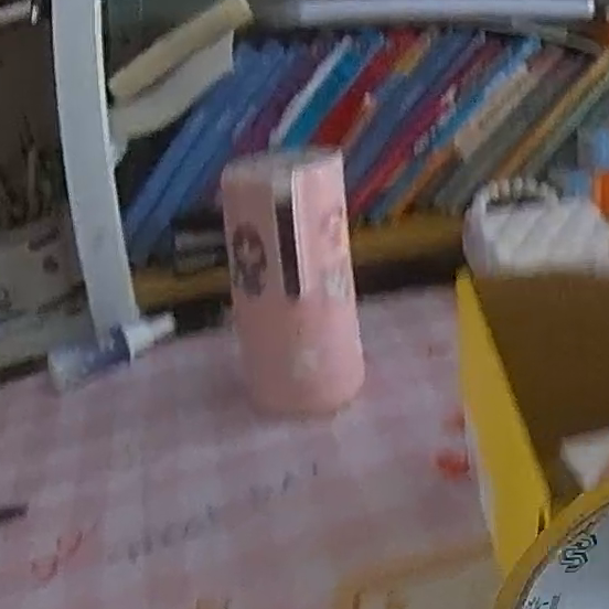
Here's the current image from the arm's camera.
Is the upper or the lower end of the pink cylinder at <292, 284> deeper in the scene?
The lower end

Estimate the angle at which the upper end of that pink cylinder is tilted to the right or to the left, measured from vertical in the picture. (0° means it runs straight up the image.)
To the left by 7°

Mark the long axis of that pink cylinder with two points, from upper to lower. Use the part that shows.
<280, 151> and <312, 416>

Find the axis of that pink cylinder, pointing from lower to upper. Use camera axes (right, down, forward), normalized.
x=-0.14, y=-0.93, z=-0.35

